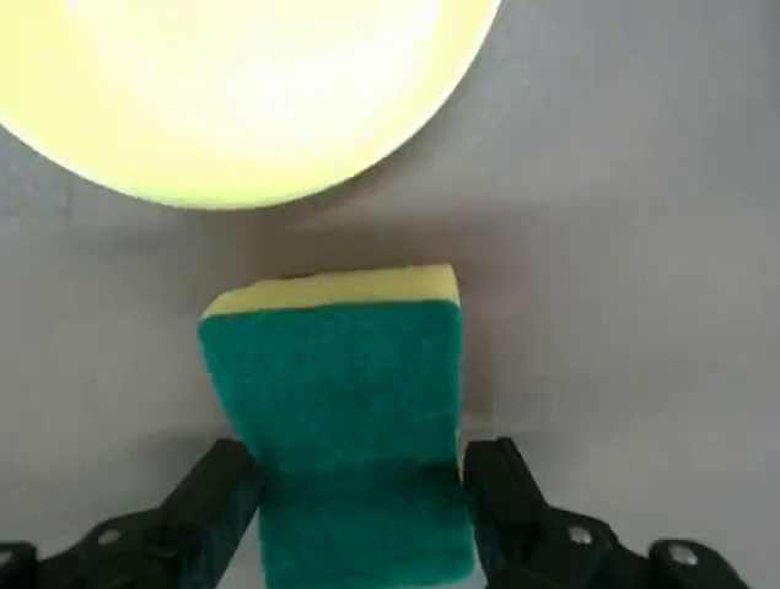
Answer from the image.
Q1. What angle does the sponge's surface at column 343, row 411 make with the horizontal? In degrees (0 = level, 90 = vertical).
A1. 3 degrees

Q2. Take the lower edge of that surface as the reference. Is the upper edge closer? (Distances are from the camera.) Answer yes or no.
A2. yes

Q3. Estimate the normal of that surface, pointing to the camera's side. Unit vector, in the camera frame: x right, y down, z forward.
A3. [0.00, 0.31, -0.95]

